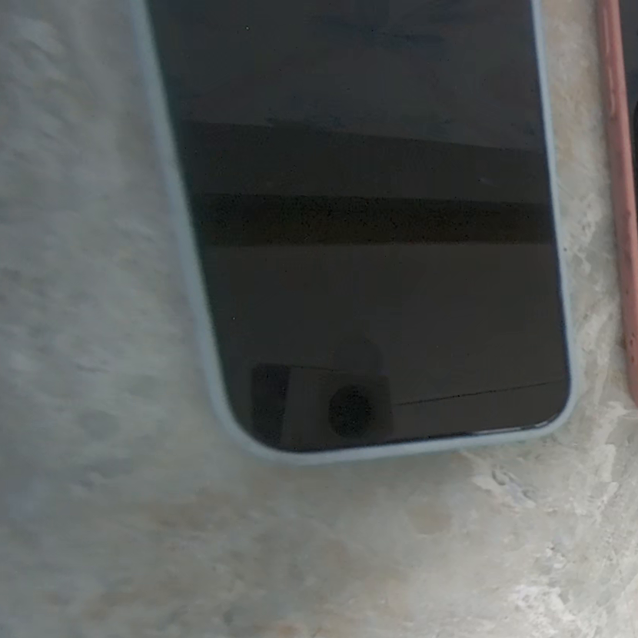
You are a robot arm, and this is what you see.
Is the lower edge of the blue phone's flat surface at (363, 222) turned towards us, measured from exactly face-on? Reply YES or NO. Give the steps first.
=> Normal (right, down, forward): [-0.02, -0.13, -0.99]
Result: YES
